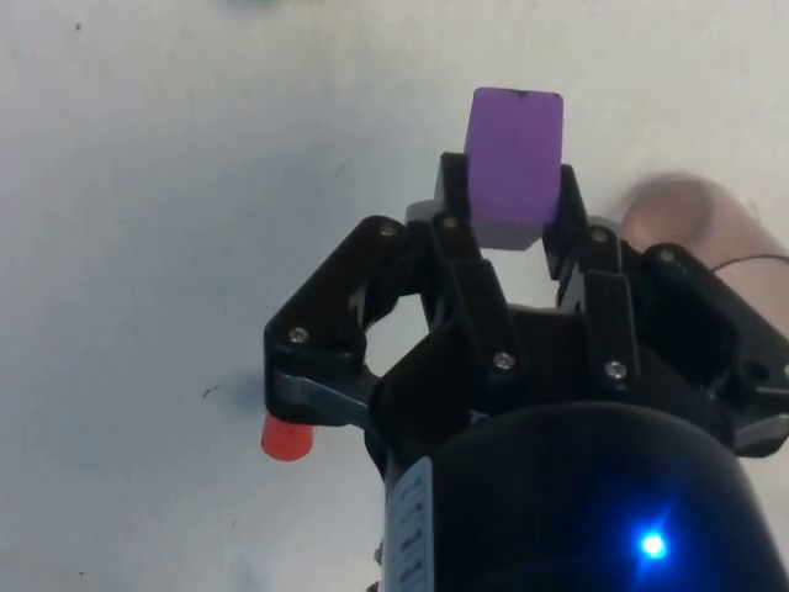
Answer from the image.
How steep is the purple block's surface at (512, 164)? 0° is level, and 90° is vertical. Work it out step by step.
Normal (right, down, forward): x=0.01, y=-0.29, z=-0.96
Up: x=0.03, y=0.55, z=-0.83
Result: 50 degrees

